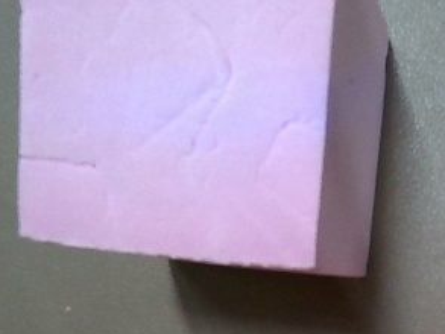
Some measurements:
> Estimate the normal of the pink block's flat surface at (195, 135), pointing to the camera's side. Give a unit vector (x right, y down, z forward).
[-0.38, -0.17, -0.91]
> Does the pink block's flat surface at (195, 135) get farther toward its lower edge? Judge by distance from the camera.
no
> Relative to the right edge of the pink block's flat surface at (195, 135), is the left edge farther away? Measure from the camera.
yes
